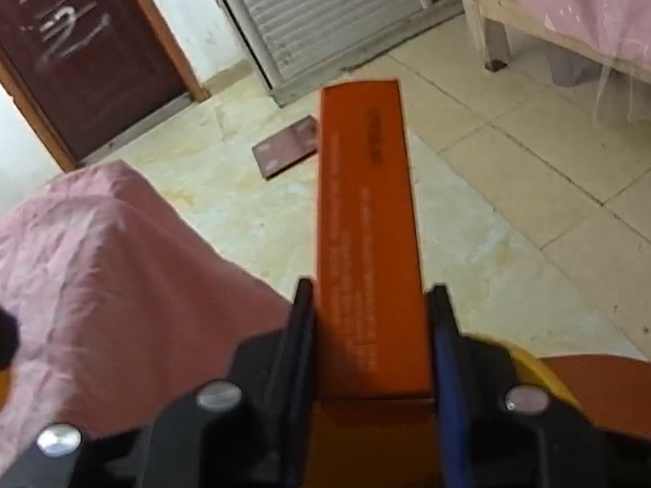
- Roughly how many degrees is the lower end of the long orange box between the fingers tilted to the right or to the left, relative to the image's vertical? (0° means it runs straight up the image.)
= Right by 4°
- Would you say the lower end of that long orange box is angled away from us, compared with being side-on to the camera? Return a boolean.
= False
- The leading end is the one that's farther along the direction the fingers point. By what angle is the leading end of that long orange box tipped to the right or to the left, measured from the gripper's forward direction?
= Left by 5°
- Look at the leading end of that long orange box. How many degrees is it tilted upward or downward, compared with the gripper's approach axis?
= Up by 36°
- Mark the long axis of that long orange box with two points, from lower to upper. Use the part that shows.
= (377,421) and (354,82)
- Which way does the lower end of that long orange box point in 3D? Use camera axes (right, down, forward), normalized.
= x=0.02, y=0.85, z=-0.52
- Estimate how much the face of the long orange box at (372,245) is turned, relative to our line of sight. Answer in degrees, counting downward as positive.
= -31
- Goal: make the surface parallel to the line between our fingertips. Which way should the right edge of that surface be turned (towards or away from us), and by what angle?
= Turn it away from us by 5°
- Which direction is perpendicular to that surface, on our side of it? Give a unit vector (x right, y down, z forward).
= x=-0.16, y=-0.51, z=-0.84
